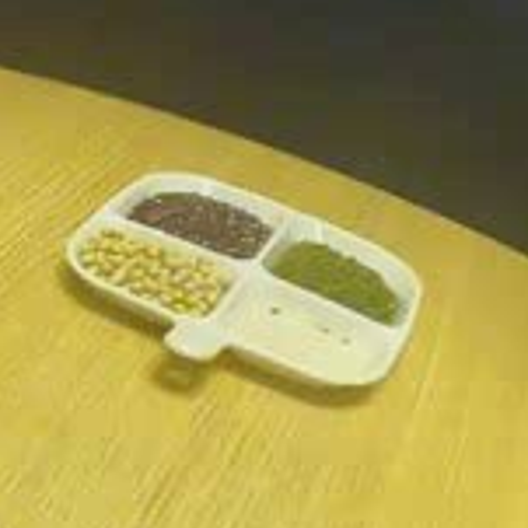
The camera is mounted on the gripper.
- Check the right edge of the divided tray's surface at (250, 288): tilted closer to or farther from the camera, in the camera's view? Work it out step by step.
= Normal (right, down, forward): x=0.32, y=-0.83, z=-0.46
Result: farther from the camera
